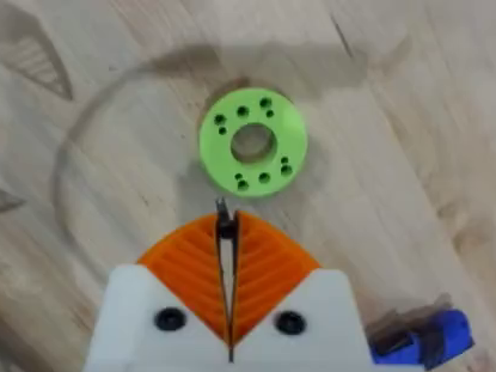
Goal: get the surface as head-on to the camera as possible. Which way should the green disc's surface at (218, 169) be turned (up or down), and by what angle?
turn it up by 14°
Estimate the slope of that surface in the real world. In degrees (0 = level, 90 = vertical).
1°
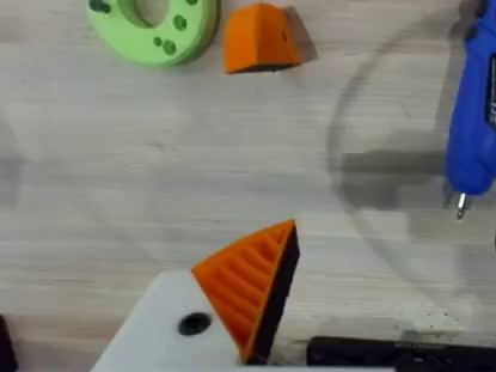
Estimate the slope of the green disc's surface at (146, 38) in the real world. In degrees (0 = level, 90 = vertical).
0°
